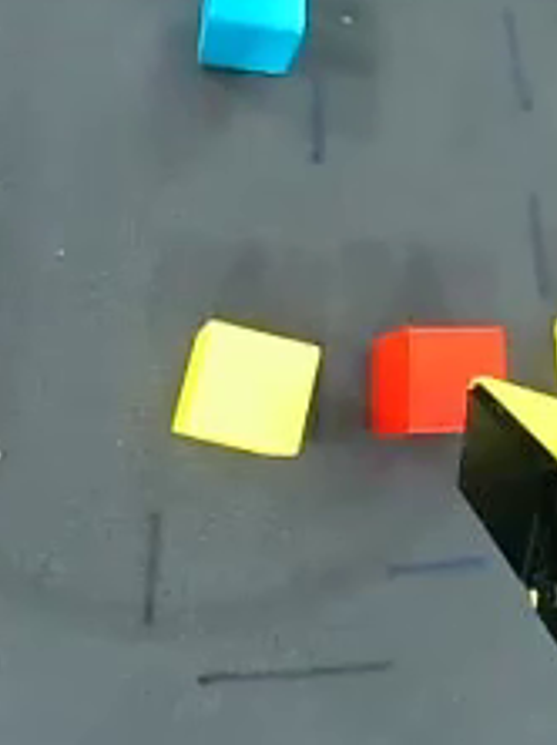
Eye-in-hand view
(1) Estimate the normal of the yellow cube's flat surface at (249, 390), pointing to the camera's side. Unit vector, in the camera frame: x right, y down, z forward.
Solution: (0.21, -0.07, -0.97)
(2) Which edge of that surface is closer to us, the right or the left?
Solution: the left edge
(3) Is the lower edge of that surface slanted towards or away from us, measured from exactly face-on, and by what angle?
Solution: towards us by 2 degrees
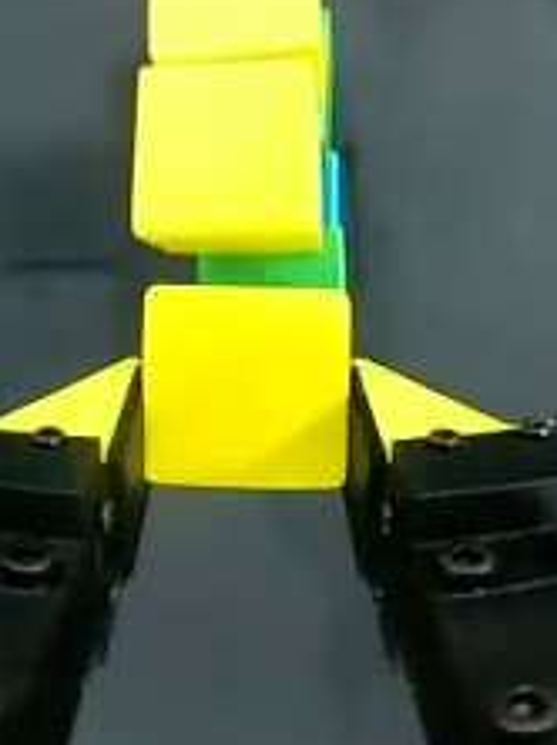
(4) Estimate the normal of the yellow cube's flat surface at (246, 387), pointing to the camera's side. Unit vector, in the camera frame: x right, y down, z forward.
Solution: (-0.10, -0.01, -0.99)
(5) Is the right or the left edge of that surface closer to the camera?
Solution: the right edge
